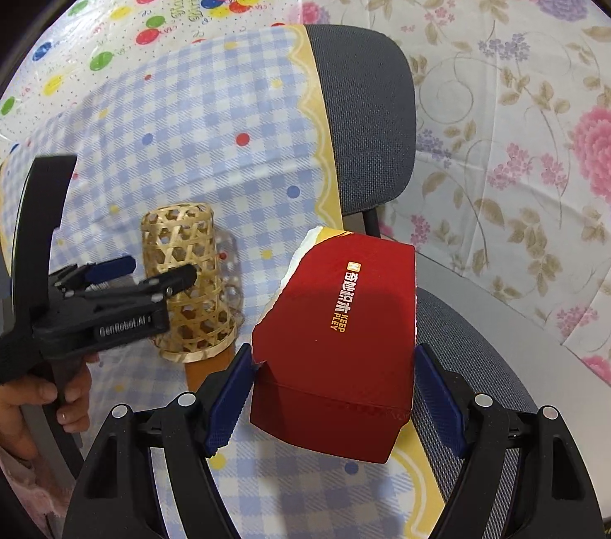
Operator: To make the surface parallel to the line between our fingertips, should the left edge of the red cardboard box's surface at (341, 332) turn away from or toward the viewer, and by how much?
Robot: turn it 3 deg away from the viewer
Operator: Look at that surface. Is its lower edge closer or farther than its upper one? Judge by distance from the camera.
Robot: closer
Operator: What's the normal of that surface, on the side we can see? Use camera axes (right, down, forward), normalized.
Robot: x=-0.02, y=-0.74, z=-0.67
